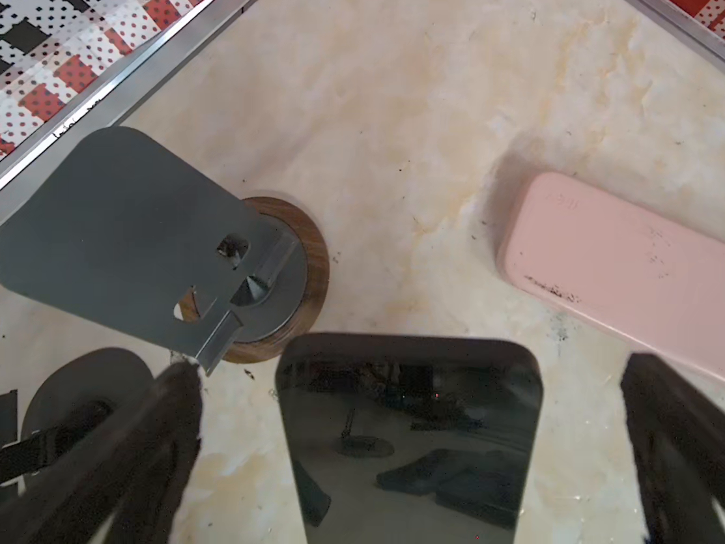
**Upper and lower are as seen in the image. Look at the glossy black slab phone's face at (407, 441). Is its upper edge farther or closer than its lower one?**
closer

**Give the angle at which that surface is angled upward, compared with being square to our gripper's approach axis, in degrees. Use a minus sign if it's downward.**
-1

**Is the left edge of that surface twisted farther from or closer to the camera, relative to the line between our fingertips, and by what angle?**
farther by 2 deg

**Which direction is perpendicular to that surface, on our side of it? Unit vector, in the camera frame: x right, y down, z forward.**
[-0.12, 0.68, -0.73]

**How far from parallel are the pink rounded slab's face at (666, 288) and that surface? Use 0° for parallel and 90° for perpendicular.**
42 deg

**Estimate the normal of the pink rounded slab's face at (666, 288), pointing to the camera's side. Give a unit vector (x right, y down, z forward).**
[-0.16, 0.00, -0.99]

